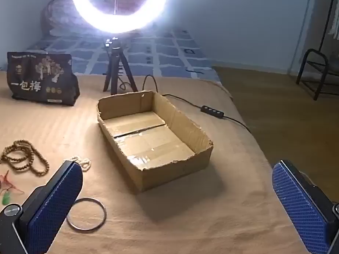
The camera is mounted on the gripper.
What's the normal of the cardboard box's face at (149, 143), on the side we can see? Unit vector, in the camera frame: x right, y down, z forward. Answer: [0.09, -0.81, -0.58]
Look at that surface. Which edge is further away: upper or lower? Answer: Upper
